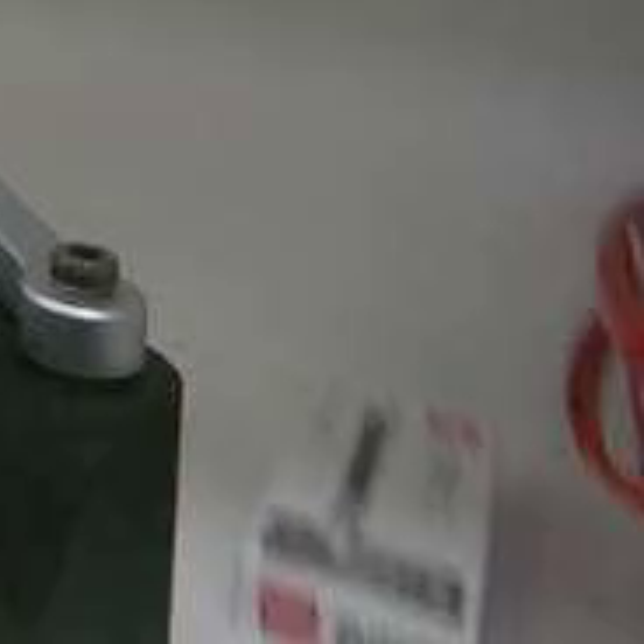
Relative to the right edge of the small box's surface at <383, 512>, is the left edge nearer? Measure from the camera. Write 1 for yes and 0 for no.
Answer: 1
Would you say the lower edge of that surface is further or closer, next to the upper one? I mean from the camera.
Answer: closer
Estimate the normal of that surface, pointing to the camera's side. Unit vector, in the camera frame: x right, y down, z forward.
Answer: x=0.17, y=-0.91, z=-0.39
